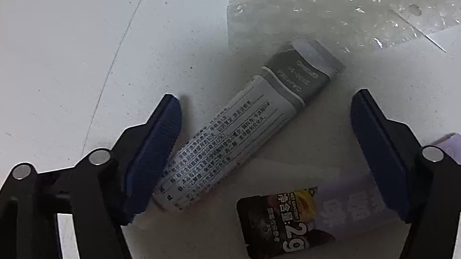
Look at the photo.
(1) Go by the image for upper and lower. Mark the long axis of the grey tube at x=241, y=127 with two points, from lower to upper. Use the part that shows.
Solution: x=160, y=208 and x=318, y=41
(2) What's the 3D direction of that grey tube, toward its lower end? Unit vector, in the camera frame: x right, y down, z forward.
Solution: [-0.68, 0.72, -0.13]
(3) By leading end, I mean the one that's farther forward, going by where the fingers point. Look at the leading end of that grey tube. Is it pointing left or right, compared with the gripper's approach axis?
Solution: right
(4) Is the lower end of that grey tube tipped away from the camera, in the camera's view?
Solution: no
